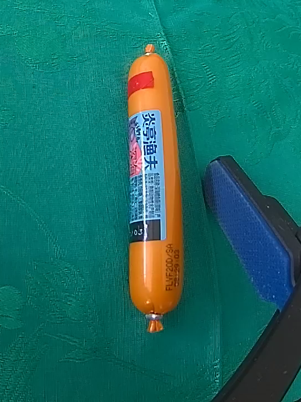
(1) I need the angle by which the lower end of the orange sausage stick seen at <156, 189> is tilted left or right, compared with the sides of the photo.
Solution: 2° right.
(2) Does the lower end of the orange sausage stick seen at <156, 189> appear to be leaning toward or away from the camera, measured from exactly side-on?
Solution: Toward.
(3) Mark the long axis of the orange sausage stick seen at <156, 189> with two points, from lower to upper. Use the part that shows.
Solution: <154, 332> and <146, 45>
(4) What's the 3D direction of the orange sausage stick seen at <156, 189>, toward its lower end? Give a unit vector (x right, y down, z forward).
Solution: (0.04, 0.98, -0.17)
